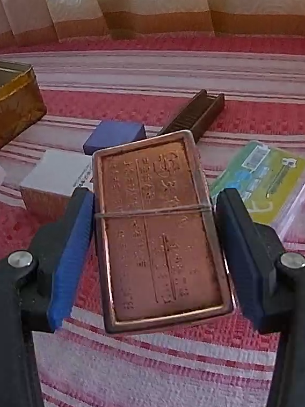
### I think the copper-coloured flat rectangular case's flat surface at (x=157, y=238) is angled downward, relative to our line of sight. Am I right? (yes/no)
No

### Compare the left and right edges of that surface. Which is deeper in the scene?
Left

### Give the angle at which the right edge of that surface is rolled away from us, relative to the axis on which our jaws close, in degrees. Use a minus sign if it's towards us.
-9

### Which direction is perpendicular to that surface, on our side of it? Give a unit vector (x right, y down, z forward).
(-0.16, -0.41, -0.90)

